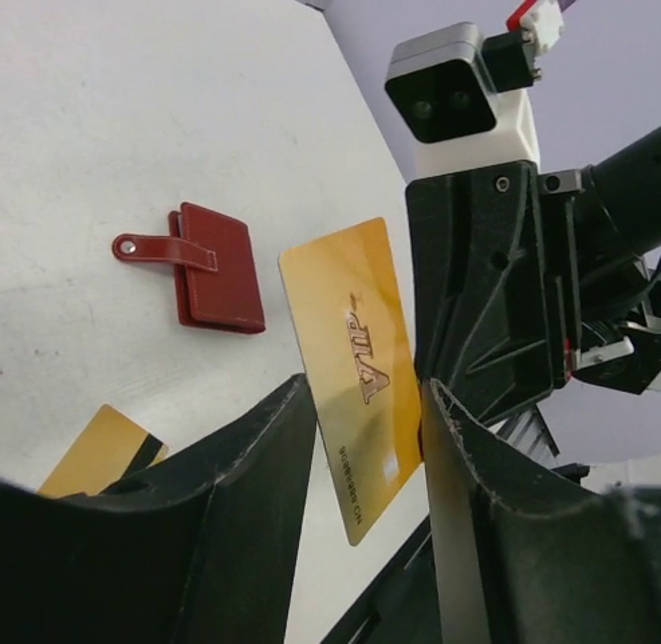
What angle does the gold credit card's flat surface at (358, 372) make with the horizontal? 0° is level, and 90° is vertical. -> 20°
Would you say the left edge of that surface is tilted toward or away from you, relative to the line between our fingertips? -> toward me
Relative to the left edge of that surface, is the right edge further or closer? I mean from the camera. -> further
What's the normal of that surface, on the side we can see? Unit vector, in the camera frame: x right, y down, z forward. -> x=0.77, y=-0.04, z=-0.64
